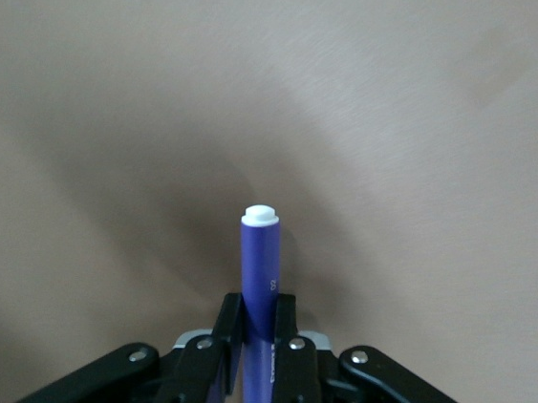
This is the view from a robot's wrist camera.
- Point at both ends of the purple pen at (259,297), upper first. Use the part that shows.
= (260,205) and (258,402)
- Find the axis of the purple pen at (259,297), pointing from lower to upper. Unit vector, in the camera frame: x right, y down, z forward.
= (0.01, -0.97, -0.26)
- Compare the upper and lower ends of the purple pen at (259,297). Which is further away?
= The lower end.
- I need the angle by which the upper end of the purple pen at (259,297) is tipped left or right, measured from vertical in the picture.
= 1 deg right.
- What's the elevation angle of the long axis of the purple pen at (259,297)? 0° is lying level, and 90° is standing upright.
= 4 deg.
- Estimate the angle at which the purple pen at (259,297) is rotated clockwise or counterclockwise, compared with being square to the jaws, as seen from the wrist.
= 2 deg clockwise.
